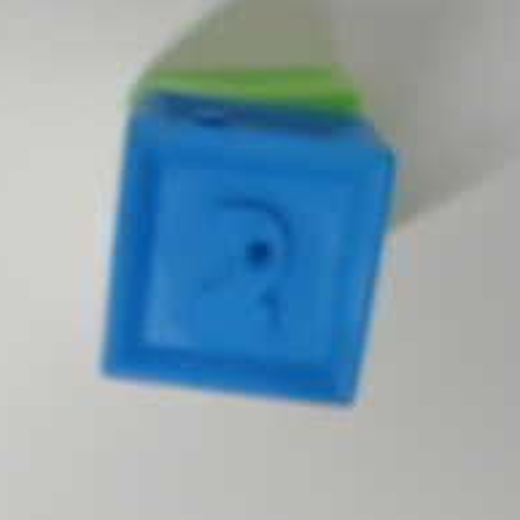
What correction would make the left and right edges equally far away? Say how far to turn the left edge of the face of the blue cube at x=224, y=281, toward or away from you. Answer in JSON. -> {"turn": "none", "degrees": 0}
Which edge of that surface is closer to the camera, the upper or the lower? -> The upper edge
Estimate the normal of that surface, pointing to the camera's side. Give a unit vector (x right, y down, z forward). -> x=0.02, y=0.21, z=-0.98
